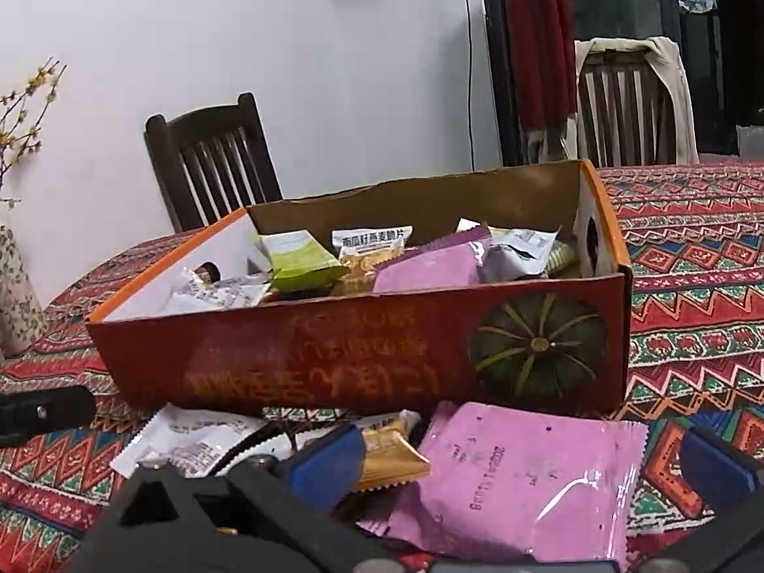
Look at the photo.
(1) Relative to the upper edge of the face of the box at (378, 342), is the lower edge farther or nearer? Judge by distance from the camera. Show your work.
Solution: Normal (right, down, forward): (-0.28, 0.49, -0.83)
Result: Farther
